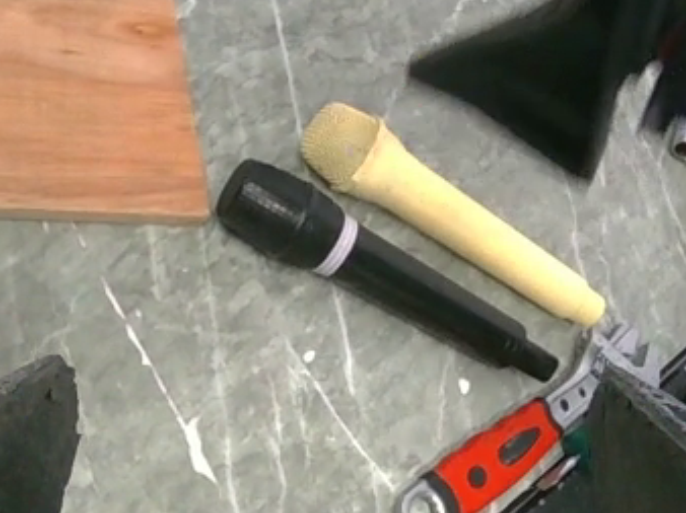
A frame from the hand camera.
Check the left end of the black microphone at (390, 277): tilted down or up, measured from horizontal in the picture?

Up

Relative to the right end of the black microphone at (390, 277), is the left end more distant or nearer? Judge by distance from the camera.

Nearer

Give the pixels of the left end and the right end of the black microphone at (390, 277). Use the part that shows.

(227, 182) and (554, 372)

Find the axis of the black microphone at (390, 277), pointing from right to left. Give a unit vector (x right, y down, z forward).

[-0.80, -0.47, -0.37]

